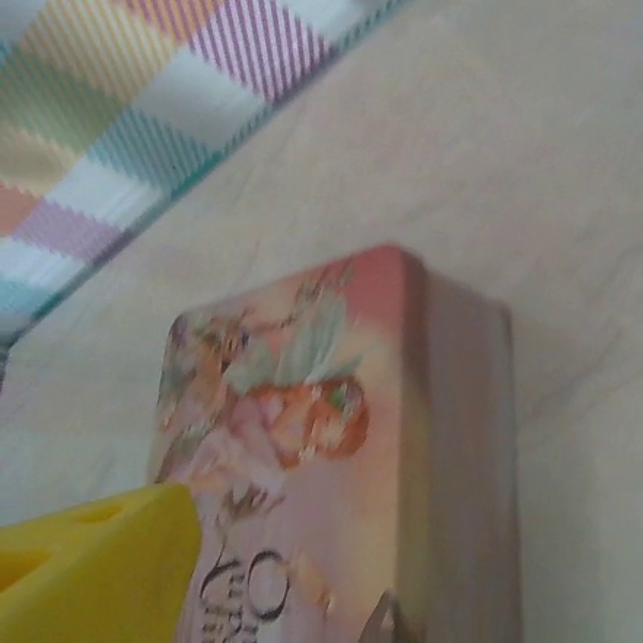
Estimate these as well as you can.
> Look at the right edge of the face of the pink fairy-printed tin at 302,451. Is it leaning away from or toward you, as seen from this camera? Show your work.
Normal (right, down, forward): (-0.75, -0.25, -0.61)
Result: Toward me.
